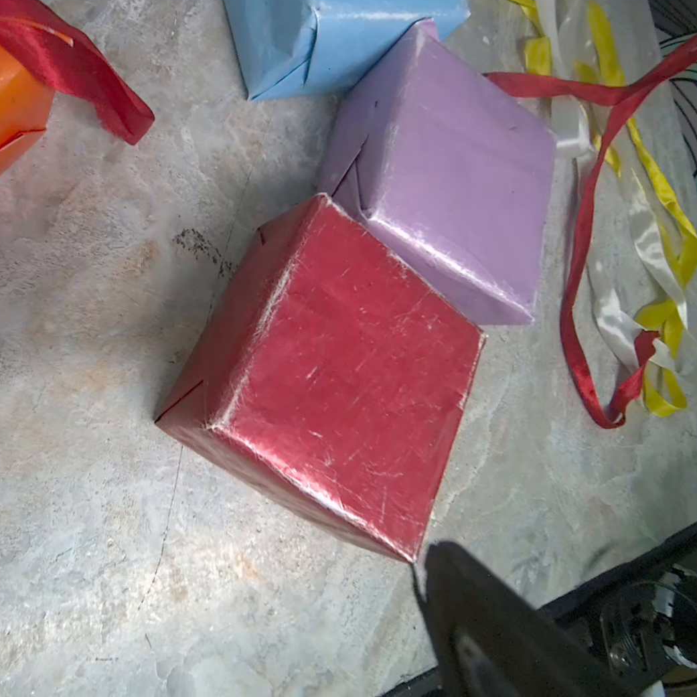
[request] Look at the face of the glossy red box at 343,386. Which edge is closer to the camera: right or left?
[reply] left
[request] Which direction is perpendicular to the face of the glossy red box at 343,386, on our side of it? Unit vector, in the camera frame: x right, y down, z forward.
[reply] [0.61, -0.10, -0.79]
